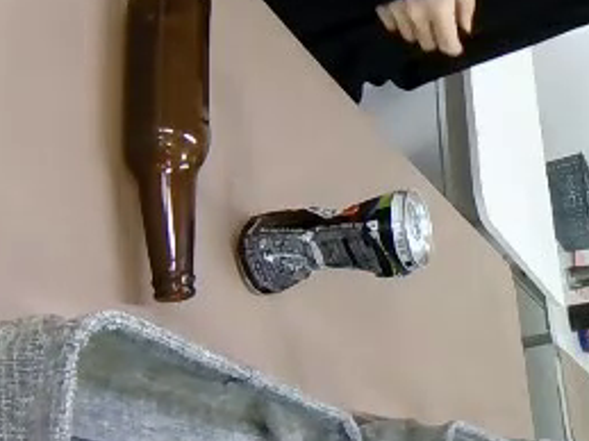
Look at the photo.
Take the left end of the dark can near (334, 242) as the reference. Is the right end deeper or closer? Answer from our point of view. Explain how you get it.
Ends: right (431, 230); left (237, 255)
Axis, left to right (right, down, forward): [0.88, -0.11, -0.46]
Result: closer
